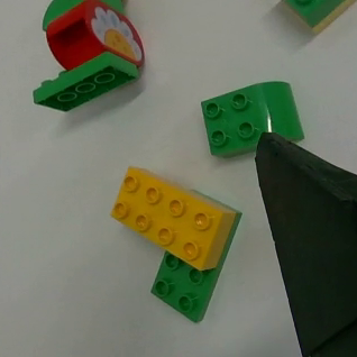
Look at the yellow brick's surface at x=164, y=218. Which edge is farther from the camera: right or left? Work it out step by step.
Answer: Normal (right, down, forward): [-0.46, -0.09, -0.88]
Result: left
